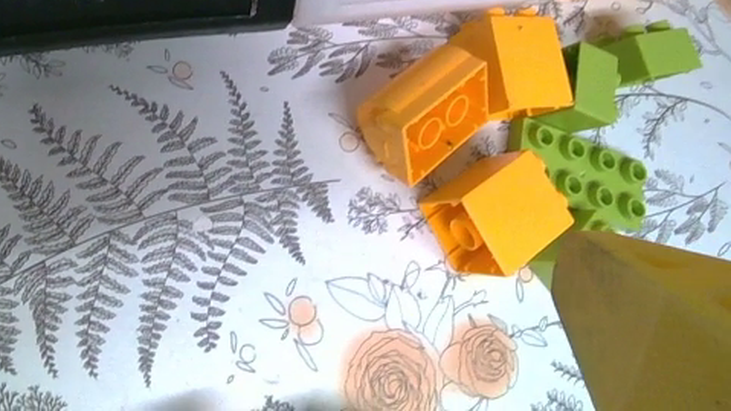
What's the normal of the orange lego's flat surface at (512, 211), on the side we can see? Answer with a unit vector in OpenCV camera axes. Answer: [0.42, -0.05, -0.90]
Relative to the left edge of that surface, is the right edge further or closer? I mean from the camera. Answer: Further.
